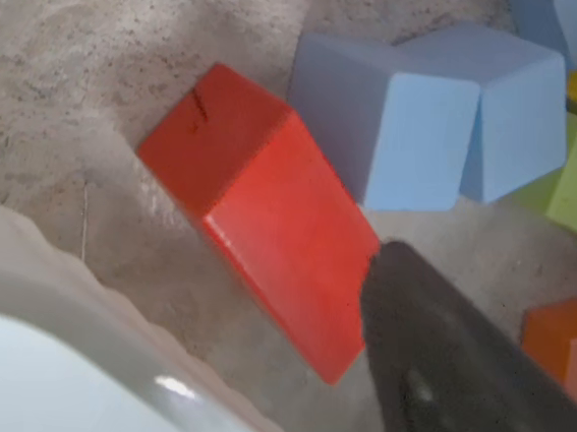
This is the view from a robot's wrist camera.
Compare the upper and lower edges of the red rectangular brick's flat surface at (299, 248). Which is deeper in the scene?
the lower edge
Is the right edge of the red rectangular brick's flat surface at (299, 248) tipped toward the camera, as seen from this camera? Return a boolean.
false
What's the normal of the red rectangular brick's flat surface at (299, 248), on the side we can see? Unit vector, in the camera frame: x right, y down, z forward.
x=0.62, y=0.43, z=-0.65
